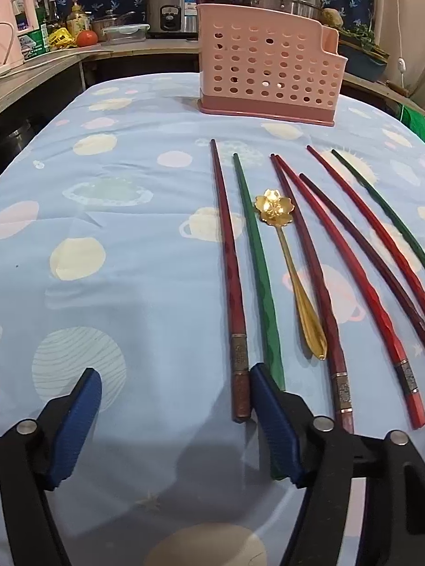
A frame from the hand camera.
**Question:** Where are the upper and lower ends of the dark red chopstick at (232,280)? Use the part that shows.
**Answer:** (212,139) and (242,421)

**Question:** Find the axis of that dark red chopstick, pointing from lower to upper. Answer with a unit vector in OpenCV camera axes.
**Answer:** [-0.04, -0.81, 0.58]

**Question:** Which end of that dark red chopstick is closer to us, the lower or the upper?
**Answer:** the lower end

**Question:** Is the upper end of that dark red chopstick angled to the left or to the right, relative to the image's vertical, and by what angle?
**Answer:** to the left by 6°

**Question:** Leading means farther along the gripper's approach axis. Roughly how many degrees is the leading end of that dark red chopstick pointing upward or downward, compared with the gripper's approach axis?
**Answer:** upward by 42°

